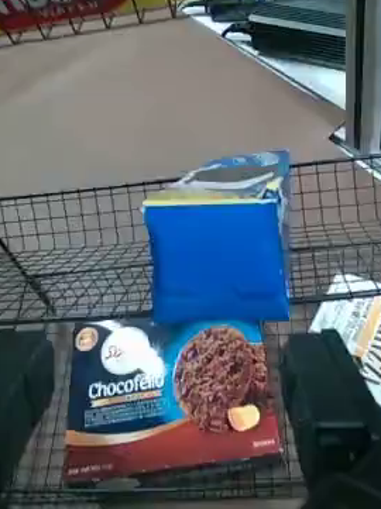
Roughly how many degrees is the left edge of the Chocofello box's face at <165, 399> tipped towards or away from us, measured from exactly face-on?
away from us by 14 deg
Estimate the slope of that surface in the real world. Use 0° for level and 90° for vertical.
1 deg
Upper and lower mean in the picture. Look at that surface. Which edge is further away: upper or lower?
the upper edge
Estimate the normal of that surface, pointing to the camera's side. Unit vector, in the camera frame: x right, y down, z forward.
x=-0.18, y=-0.56, z=-0.81
